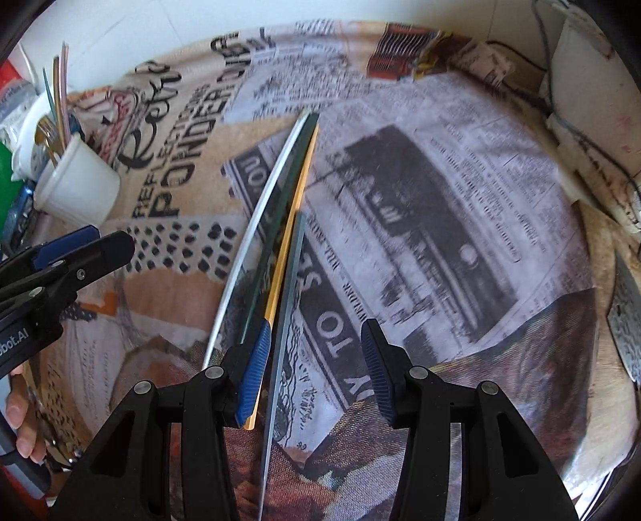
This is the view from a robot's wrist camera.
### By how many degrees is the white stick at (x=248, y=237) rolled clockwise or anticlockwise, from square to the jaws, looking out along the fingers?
clockwise by 19°

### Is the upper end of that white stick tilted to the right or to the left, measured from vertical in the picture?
right

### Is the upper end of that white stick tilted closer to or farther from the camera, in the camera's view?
farther

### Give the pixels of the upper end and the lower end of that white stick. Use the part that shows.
(x=307, y=110) and (x=204, y=370)

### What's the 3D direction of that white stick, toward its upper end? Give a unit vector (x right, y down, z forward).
(0.29, -0.93, 0.24)

